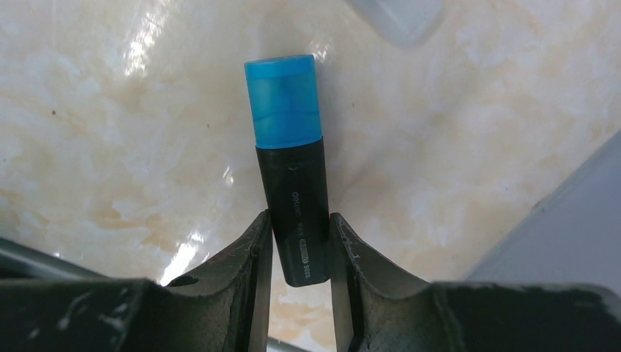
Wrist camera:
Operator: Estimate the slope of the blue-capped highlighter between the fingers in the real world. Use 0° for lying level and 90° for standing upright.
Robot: 4 deg
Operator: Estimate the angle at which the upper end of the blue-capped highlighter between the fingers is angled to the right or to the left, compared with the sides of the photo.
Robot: 7 deg left
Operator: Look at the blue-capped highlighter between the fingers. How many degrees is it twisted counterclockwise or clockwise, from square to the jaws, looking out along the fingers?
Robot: 6 deg CCW
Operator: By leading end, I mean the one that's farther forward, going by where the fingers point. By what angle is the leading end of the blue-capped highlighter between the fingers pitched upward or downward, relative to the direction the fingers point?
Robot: 63 deg up
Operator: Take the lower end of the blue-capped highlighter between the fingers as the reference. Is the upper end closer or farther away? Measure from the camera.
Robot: closer
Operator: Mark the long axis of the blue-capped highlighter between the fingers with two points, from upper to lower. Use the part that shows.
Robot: x=280, y=57 and x=306, y=285
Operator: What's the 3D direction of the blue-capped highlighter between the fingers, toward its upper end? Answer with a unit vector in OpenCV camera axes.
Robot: [-0.09, -0.92, -0.37]
